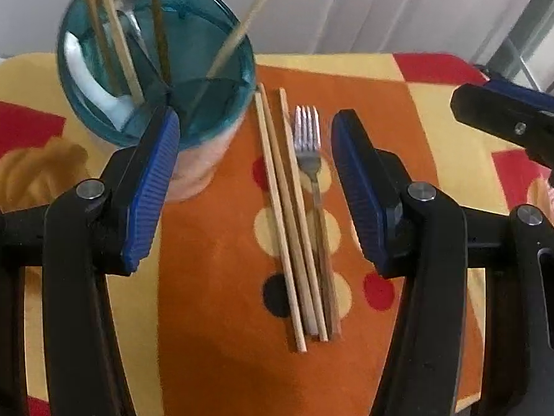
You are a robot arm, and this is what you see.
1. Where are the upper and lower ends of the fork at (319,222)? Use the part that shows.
(301,105) and (334,337)
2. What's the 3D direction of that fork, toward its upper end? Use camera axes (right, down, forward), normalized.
x=-0.09, y=-0.93, z=0.35
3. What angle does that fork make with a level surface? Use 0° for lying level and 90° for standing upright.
1°.
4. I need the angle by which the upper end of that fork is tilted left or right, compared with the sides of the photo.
Left by 8°.
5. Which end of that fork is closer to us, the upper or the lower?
Lower.
